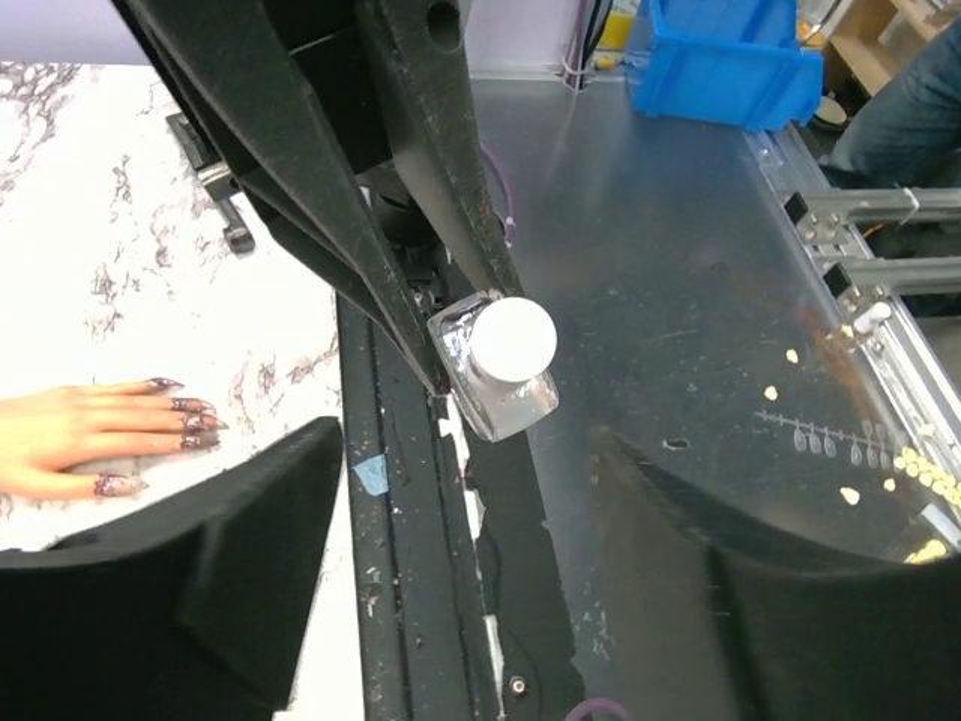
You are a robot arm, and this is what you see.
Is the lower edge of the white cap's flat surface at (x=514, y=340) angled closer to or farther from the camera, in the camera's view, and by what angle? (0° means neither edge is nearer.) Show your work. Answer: Normal (right, down, forward): (0.04, -0.09, -1.00)
Result: closer by 7°
